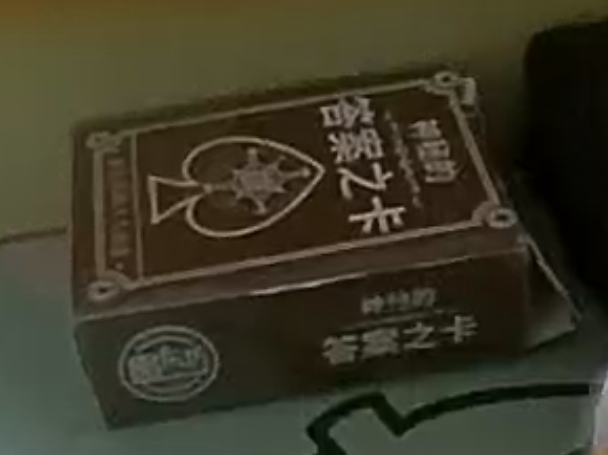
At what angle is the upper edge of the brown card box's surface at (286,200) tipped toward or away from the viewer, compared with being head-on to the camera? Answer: 50 degrees away
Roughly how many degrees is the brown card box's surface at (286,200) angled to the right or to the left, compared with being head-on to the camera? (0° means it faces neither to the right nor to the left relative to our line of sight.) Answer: 9 degrees left
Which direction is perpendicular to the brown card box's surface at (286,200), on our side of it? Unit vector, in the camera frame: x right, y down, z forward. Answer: [-0.09, -0.75, -0.66]
